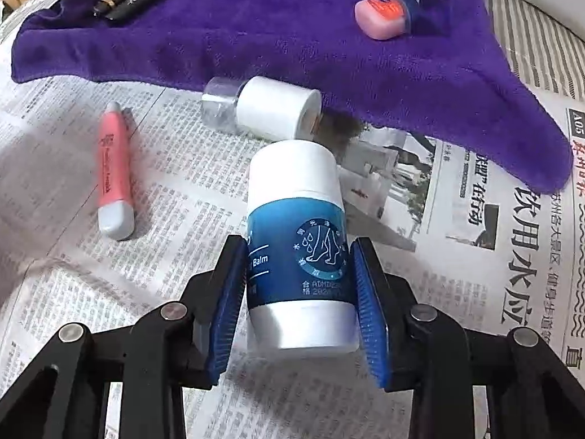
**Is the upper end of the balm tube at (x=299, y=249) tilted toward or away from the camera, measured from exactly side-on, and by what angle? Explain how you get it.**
Ends: upper (x=292, y=139); lower (x=306, y=358)
Axis, lower to upper (right, down, forward): (-0.05, -0.93, 0.36)
Result: away by 18 degrees

